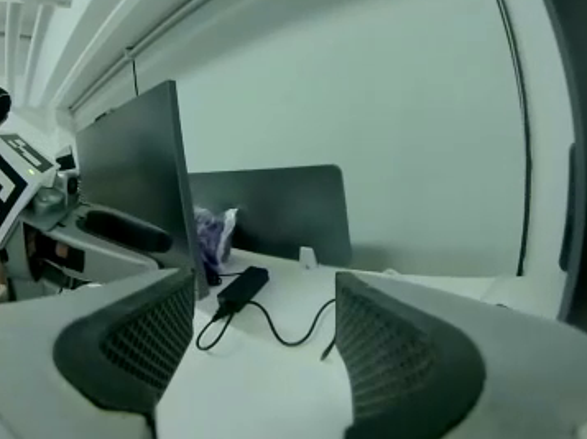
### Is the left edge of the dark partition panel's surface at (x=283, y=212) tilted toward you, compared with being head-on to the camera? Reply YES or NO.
NO

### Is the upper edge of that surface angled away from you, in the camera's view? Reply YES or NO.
NO

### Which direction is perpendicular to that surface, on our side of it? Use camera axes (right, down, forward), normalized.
[-0.43, 0.38, -0.81]

